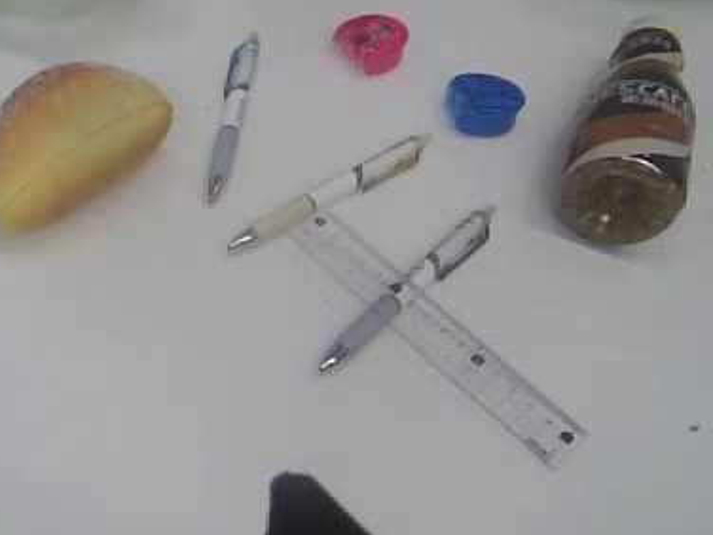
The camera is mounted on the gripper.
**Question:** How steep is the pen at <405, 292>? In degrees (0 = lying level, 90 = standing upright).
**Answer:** 0 deg

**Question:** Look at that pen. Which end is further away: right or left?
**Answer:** right

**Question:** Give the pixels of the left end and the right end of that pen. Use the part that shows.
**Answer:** <319, 368> and <497, 212>

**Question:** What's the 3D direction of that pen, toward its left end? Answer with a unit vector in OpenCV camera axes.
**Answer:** (-0.59, 0.50, -0.63)

